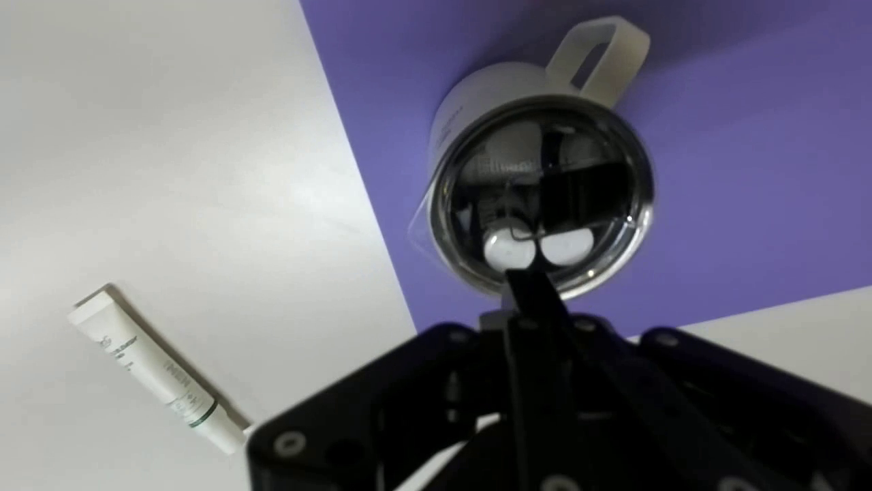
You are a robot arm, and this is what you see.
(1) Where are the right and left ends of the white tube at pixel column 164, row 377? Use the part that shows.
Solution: column 240, row 447 and column 83, row 302
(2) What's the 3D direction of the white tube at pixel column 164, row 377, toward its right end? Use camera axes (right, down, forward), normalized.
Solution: x=0.53, y=0.77, z=0.36
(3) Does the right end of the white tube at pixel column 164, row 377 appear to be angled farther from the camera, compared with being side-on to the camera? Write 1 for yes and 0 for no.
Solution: 1
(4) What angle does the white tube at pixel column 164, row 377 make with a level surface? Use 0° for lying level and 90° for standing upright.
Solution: 2°.
